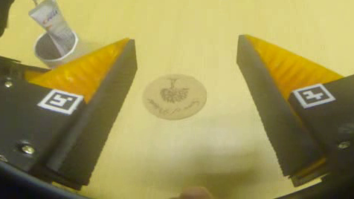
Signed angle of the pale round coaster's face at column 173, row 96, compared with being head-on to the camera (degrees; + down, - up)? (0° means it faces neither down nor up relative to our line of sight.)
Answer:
-18
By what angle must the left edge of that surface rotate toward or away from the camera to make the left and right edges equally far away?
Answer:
turn it toward the camera by 12 deg
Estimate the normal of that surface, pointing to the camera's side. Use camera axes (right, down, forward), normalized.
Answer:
(-0.19, -0.29, -0.94)
